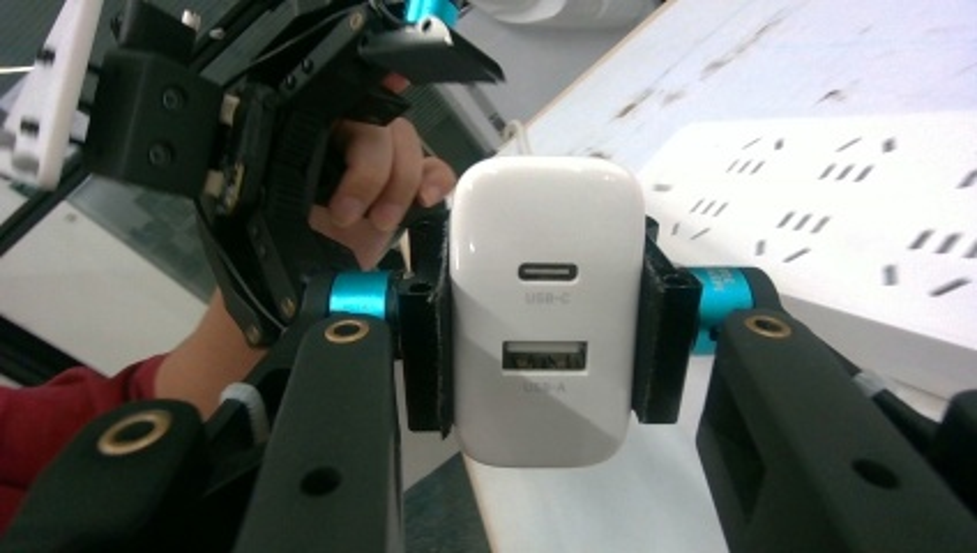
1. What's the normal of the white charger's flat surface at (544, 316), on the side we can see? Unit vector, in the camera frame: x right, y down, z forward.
[-0.05, 0.17, -0.98]
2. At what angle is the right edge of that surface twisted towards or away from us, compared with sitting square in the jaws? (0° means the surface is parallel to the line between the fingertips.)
3° towards
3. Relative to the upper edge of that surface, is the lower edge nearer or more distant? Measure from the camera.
more distant
